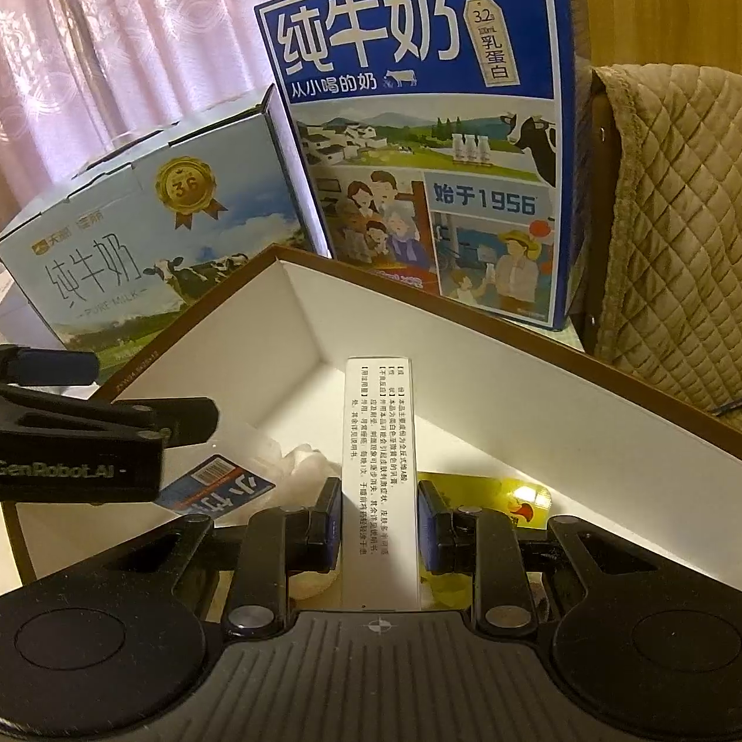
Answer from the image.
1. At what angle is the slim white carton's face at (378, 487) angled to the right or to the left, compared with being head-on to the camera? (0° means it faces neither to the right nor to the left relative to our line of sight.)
to the left by 2 degrees
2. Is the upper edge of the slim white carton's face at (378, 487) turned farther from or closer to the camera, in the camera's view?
farther from the camera
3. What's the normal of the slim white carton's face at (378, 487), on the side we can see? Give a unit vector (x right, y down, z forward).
x=-0.05, y=-0.50, z=-0.86
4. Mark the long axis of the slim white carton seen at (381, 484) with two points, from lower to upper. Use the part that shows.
(381, 611) and (381, 357)
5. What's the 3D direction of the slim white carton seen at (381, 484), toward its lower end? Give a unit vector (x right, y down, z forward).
x=-0.01, y=0.86, z=-0.50
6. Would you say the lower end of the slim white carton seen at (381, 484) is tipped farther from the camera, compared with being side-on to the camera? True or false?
false
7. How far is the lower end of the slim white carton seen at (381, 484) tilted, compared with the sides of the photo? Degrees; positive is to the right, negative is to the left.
0
